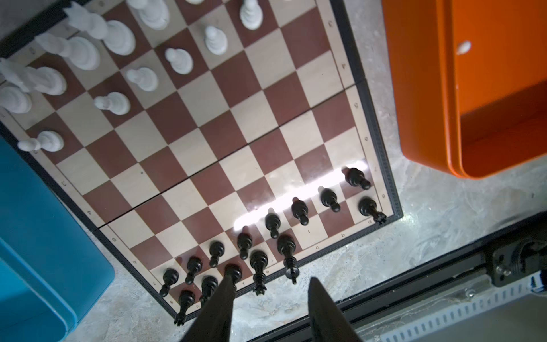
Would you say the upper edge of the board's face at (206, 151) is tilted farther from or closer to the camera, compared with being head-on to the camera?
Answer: closer to the camera
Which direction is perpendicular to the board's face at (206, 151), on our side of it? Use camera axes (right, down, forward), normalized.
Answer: (0.09, 0.30, -0.95)
